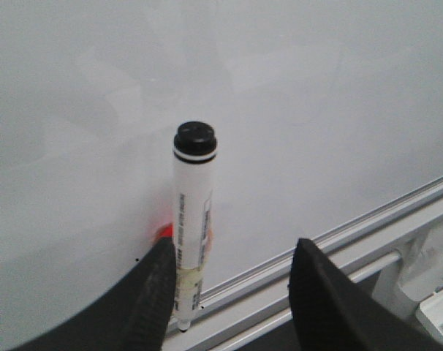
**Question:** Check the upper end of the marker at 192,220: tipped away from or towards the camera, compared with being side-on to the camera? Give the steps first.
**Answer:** Ends: upper 195,121; lower 188,331
Axis, lower to upper (right, down, forward): [0.07, -0.76, -0.65]
Result: Towards the camera

